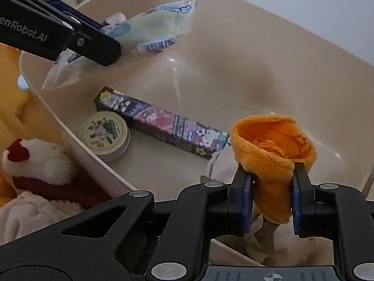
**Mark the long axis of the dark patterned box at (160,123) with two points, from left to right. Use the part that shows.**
(97,94) and (225,151)

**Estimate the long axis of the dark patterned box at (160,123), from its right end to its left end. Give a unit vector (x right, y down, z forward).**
x=-0.89, y=-0.37, z=0.25

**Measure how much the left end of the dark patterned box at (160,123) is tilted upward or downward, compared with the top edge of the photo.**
24 deg up

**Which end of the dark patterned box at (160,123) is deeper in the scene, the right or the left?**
left

